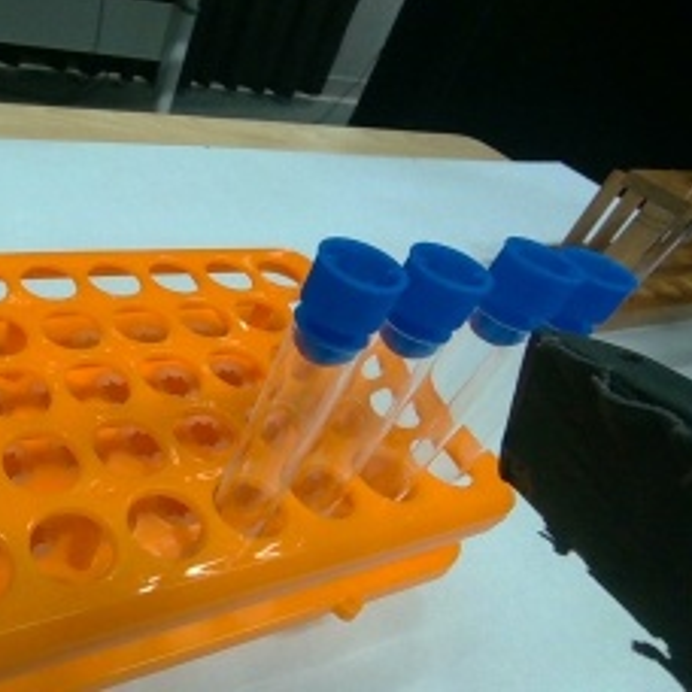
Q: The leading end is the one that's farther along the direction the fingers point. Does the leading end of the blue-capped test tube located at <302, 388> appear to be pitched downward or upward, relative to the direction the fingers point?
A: down
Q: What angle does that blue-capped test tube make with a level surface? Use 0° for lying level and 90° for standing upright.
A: 85°
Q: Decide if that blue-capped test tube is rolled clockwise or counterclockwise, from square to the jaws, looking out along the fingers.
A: CW
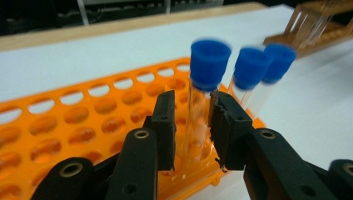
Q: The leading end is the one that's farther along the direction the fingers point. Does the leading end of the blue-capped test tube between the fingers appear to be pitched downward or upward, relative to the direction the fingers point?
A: down
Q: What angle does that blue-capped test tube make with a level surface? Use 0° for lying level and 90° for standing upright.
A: 86°
